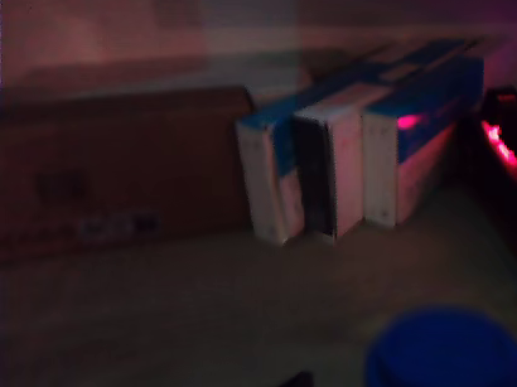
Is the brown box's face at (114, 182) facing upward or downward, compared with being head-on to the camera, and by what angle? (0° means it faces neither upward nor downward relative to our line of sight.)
25° down

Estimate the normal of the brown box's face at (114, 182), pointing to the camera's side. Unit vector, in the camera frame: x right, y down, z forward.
[0.06, 0.42, -0.90]

